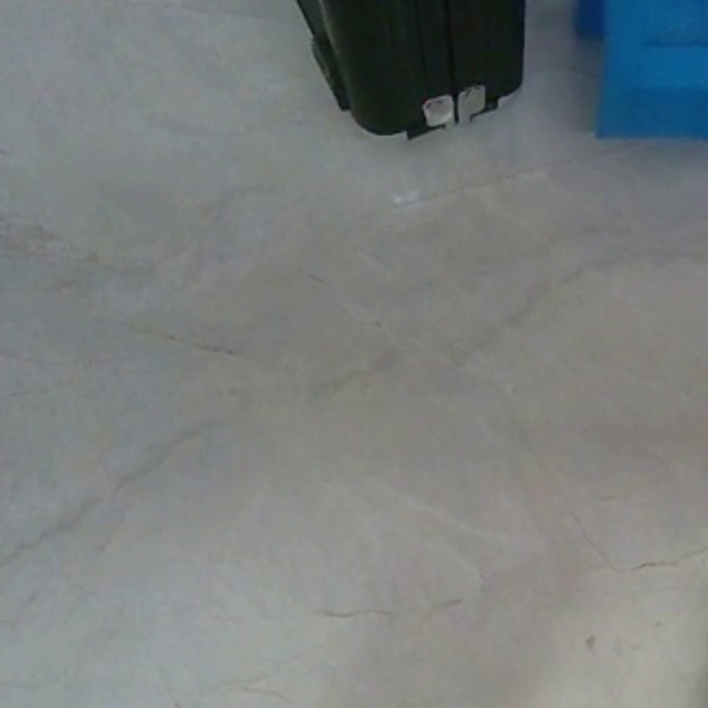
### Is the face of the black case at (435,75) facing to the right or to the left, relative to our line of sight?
right

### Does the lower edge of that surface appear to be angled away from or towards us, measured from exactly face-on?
away

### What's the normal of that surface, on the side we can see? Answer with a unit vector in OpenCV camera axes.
(0.34, 0.86, -0.38)

